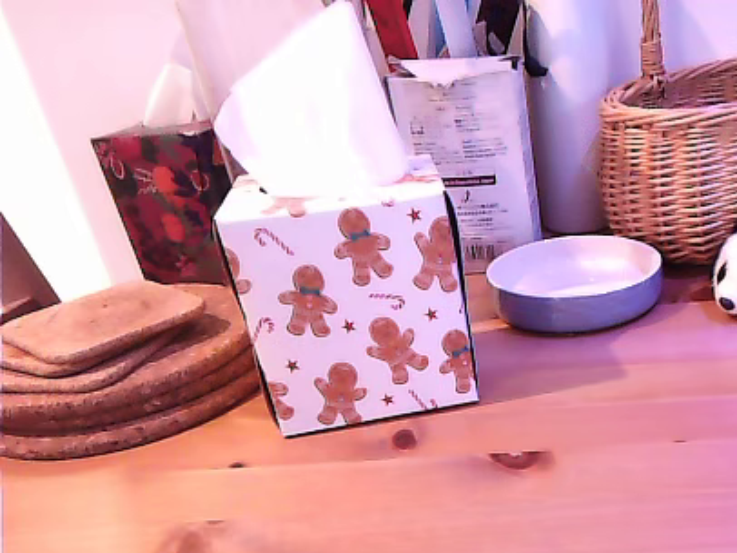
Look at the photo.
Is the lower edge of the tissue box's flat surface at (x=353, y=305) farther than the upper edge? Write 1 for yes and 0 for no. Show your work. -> Normal (right, down, forward): x=0.02, y=0.33, z=-0.94
Result: 1
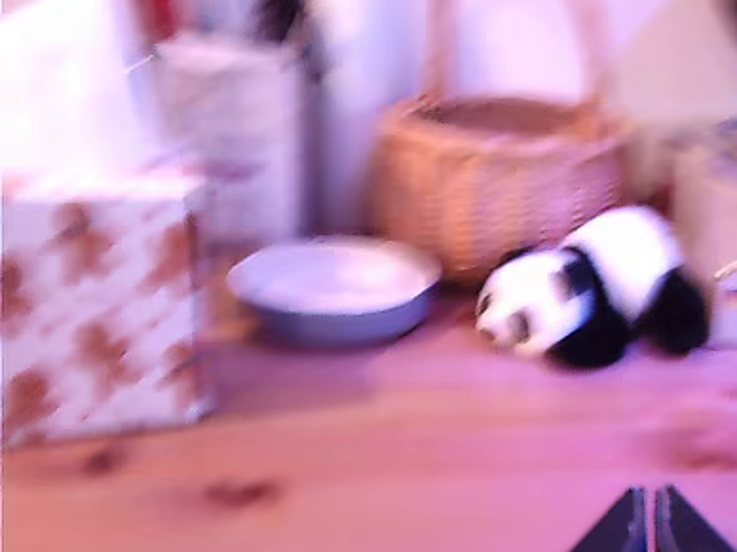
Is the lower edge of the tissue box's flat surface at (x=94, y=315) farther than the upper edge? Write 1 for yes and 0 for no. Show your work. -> Normal (right, down, forward): x=0.24, y=0.36, z=-0.90
Result: 1
